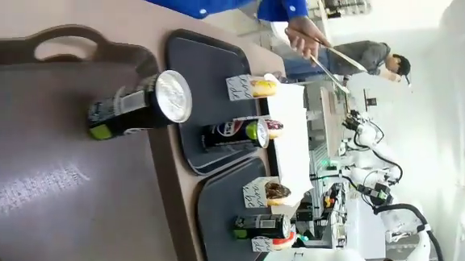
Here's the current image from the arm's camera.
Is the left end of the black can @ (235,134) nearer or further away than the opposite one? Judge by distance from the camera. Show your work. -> Ends: left (202,139); right (268,130)
Axis, right to left (right, down, forward): (-0.88, 0.12, 0.46)
Result: further away
